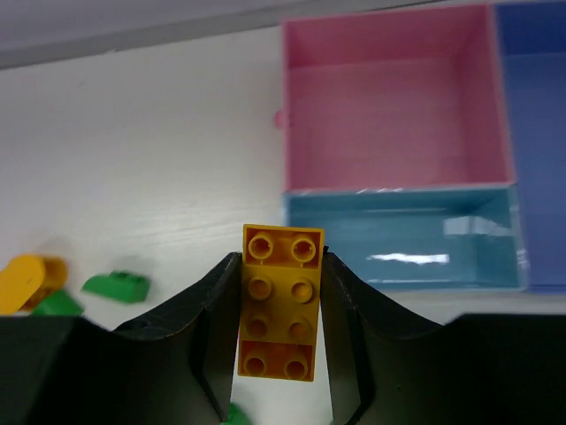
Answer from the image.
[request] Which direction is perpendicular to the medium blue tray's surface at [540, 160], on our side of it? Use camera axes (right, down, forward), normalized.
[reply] (-0.09, -0.16, -0.98)
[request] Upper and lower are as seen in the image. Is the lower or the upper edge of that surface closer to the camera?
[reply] The lower edge
